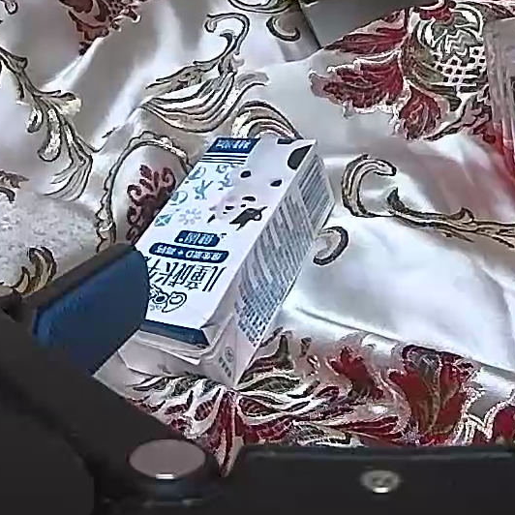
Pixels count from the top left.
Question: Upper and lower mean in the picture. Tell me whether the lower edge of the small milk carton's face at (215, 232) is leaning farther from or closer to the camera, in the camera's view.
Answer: Closer

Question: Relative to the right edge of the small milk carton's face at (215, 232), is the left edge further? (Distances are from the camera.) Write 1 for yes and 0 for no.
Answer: 1

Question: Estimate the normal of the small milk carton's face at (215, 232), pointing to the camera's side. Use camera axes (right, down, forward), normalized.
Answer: (-0.29, -0.70, -0.65)

